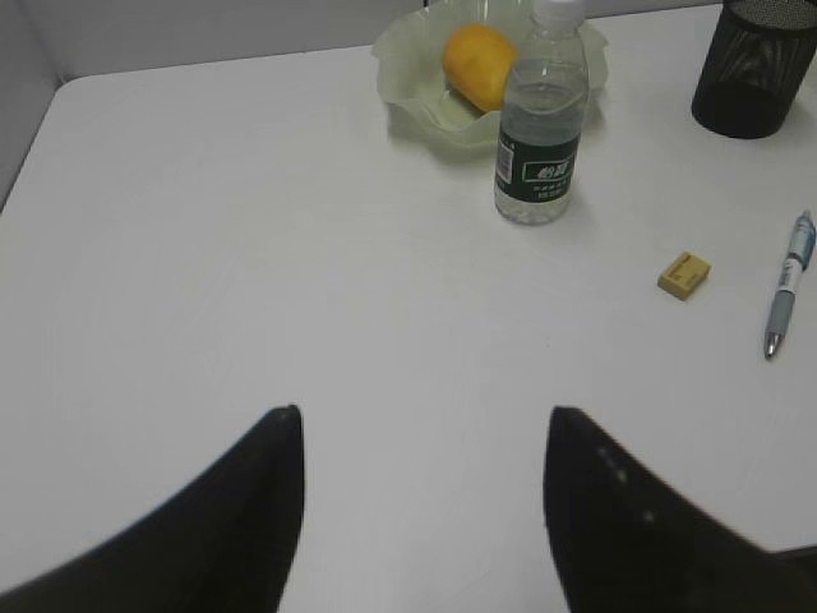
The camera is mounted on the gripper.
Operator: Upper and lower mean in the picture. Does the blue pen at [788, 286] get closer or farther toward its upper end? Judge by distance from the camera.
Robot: Farther.
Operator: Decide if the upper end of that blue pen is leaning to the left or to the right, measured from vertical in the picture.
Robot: Right.
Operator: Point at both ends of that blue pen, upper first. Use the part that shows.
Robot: [811, 211] and [767, 359]
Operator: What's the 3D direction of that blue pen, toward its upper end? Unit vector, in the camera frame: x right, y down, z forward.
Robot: x=0.52, y=-0.69, z=0.51
